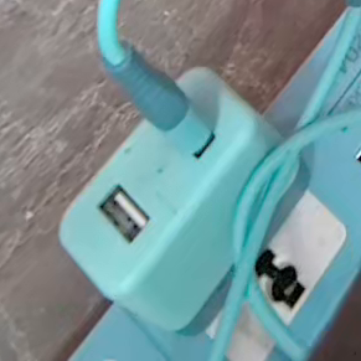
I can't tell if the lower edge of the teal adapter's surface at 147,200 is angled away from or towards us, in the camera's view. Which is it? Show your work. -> Normal (right, down, forward): (-0.40, -0.24, -0.89)
Result: Towards
